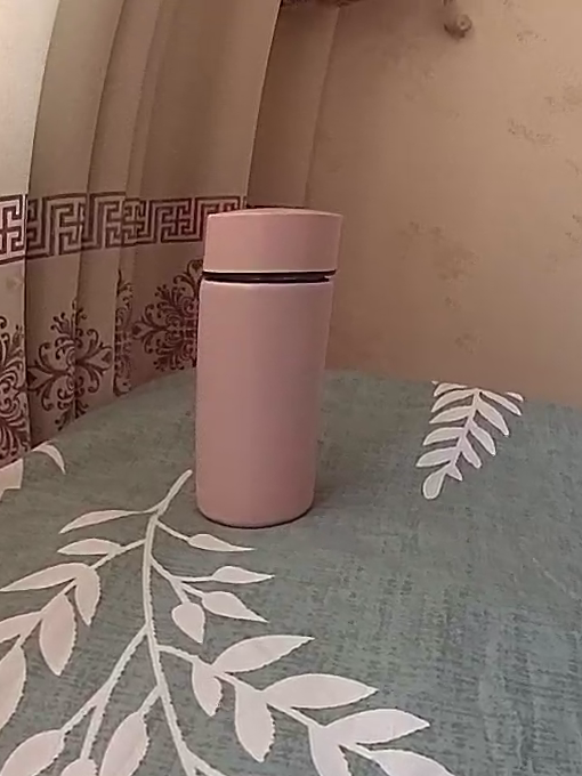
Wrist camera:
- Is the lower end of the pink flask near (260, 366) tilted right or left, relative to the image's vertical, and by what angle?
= 1° left
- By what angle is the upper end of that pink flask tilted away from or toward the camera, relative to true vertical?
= 1° toward
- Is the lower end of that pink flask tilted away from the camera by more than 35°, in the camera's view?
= No
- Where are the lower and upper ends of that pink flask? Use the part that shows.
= (262, 528) and (266, 207)
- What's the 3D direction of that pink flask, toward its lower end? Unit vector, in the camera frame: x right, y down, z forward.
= x=0.01, y=0.96, z=0.28
